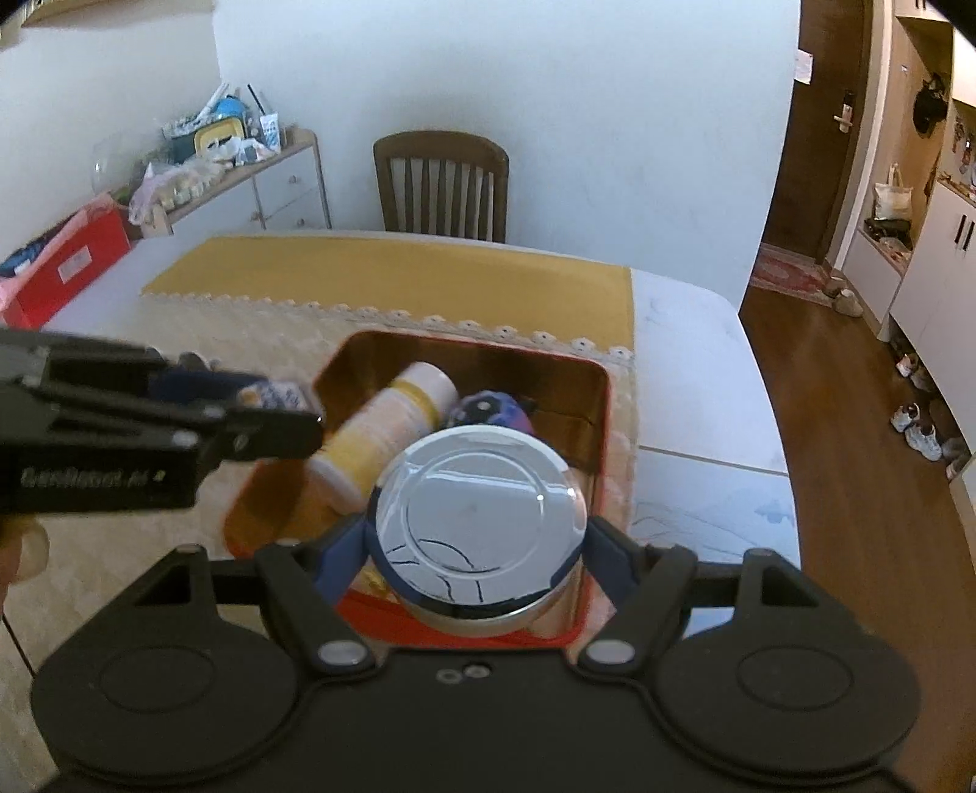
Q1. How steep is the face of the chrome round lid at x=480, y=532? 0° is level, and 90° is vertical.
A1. 4°

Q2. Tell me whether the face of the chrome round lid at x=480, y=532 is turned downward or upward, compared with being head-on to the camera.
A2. up

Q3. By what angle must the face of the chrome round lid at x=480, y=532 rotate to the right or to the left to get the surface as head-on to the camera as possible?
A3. turn it 1° right

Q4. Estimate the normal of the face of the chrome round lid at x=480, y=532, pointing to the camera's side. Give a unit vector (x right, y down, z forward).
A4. x=0.00, y=-0.67, z=-0.74

